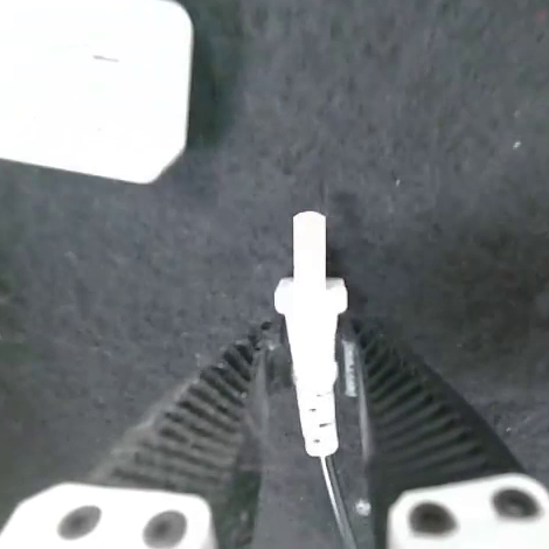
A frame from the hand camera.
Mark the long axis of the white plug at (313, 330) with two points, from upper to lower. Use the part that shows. (308, 211) and (317, 456)
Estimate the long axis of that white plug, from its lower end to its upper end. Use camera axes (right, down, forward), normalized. [-0.06, -0.95, -0.30]
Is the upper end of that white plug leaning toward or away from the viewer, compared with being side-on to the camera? toward the viewer
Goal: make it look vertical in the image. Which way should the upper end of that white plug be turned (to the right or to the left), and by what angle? turn it 2° to the right
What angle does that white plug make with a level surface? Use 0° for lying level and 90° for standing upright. 12°
